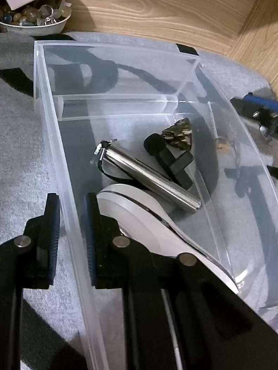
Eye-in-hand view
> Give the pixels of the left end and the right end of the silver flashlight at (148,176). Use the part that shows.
(97,145) and (199,209)
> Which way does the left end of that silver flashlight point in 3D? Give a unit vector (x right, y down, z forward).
x=-0.83, y=-0.51, z=-0.22
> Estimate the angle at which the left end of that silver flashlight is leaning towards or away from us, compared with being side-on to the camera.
towards us by 15°
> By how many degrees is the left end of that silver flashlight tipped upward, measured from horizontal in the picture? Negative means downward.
32
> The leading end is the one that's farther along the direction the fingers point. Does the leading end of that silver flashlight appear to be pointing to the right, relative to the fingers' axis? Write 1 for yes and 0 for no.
0
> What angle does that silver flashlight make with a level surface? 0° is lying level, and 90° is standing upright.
2°
